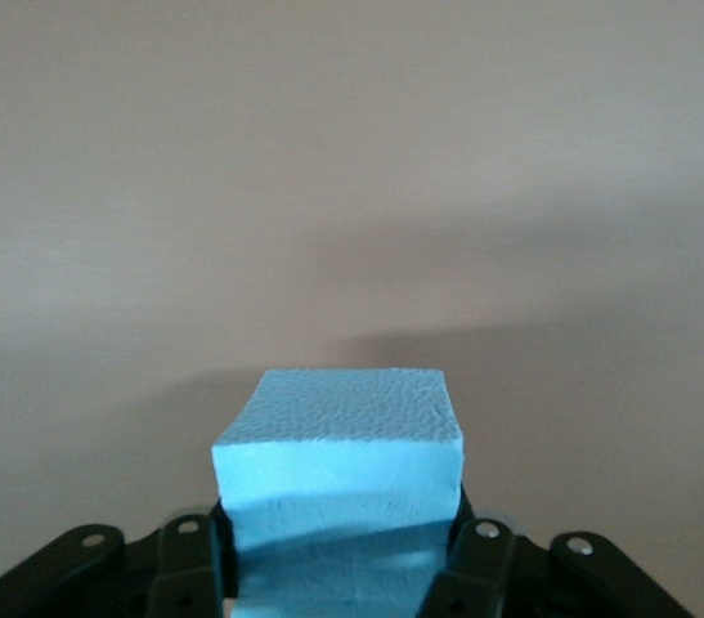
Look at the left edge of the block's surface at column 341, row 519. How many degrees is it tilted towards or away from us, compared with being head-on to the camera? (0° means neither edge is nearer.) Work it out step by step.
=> Normal (right, down, forward): x=-0.01, y=0.25, z=-0.97
Result: away by 1°
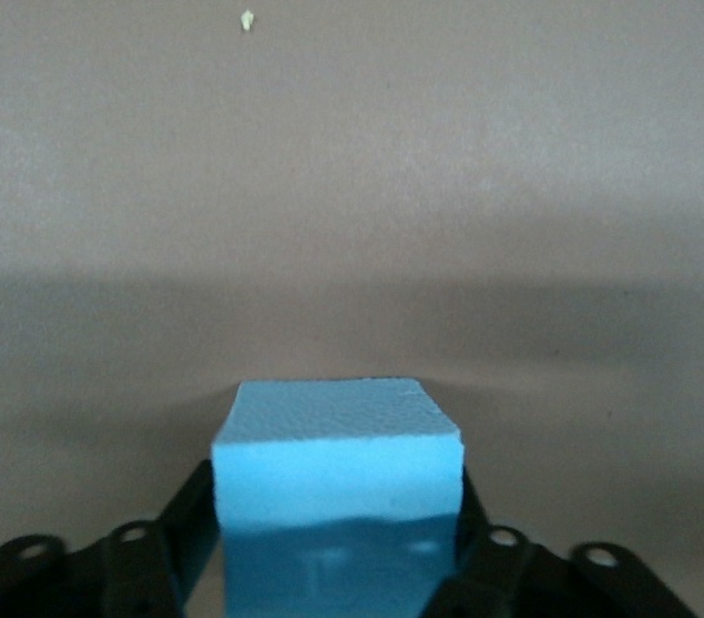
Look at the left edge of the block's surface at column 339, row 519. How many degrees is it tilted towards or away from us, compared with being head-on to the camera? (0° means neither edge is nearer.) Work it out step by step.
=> Normal (right, down, forward): x=0.12, y=0.09, z=-0.99
Result: towards by 6°
